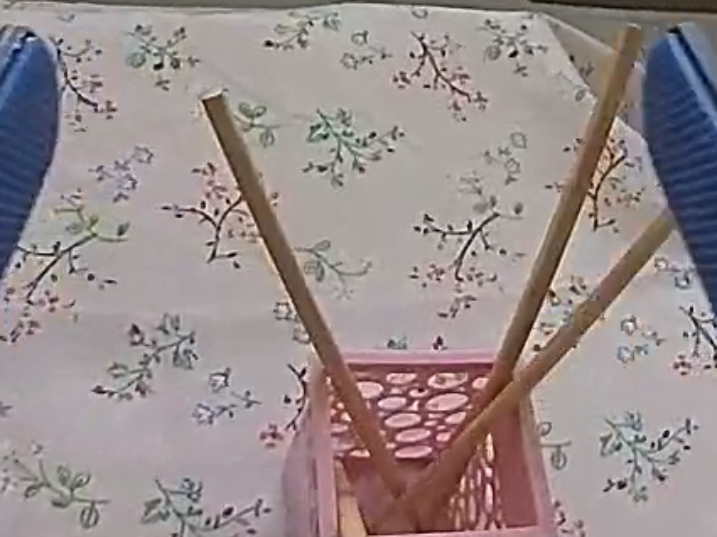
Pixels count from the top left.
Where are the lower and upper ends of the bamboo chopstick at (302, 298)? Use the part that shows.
(402, 495) and (210, 96)
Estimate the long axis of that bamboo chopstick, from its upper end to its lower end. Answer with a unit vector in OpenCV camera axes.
[0.35, 0.81, 0.47]
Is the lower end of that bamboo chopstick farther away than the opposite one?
Yes.
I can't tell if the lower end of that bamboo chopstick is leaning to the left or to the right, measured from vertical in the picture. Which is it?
To the right.
